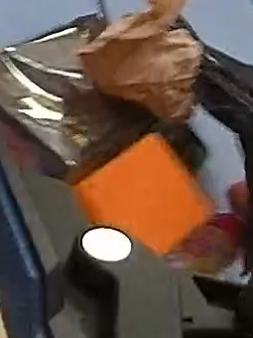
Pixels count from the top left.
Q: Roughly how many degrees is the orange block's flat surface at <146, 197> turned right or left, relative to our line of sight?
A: 19° right
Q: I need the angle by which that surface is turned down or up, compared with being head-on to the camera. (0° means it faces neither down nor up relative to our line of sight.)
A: 14° up
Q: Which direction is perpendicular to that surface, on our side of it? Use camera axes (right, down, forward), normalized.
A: (0.29, -0.28, -0.91)
